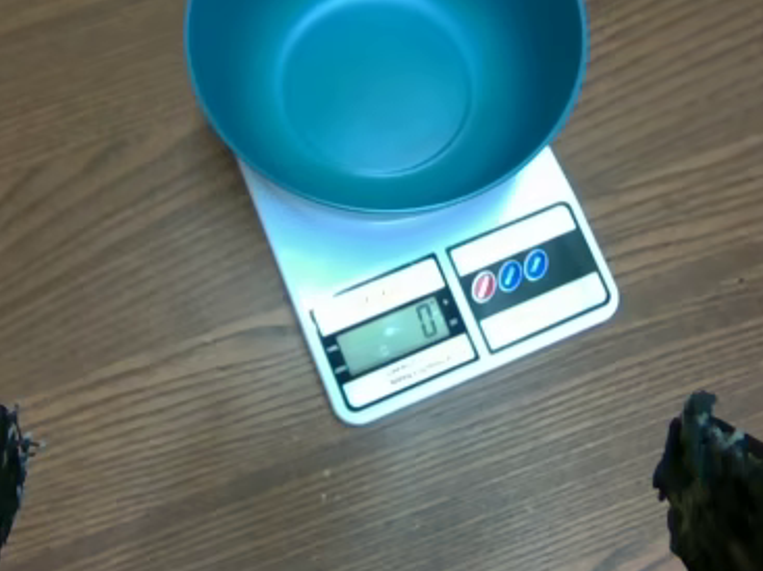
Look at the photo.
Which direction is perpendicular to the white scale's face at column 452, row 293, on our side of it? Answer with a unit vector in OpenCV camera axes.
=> [0.09, -0.06, -0.99]
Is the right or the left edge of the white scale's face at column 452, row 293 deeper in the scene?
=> the right edge
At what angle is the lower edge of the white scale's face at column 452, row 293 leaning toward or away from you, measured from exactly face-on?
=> toward me by 3°
